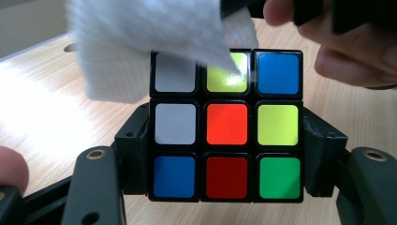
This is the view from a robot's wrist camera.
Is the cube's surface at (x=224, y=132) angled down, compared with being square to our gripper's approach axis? No.
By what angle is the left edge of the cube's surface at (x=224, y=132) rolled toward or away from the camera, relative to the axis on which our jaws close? 2 deg away.
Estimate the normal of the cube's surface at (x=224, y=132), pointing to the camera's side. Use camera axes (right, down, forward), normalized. x=-0.04, y=-0.08, z=-1.00
